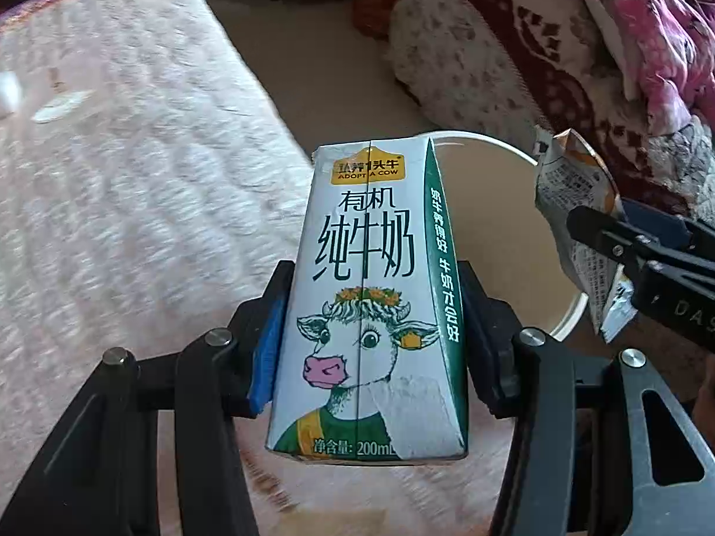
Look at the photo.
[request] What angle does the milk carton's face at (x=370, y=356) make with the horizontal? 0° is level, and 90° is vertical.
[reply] 20 deg
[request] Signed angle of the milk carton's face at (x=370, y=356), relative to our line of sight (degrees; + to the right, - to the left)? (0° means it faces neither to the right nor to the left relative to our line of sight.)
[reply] -8
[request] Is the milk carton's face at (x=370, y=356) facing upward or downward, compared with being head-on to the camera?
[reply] up
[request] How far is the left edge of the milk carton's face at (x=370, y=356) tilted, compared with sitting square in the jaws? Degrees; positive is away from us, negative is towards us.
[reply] 8
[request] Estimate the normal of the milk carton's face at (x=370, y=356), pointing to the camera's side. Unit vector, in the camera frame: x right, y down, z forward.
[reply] [-0.16, -0.52, -0.84]
